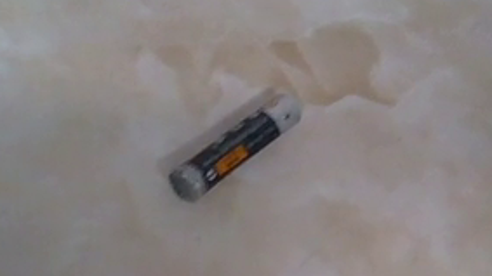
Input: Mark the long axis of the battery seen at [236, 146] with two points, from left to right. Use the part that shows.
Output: [176, 193] and [298, 100]
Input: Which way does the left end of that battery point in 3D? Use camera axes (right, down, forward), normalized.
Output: [-0.67, 0.51, -0.54]
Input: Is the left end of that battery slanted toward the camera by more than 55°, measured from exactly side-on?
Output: No
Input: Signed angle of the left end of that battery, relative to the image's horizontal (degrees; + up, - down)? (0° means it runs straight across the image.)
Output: -37
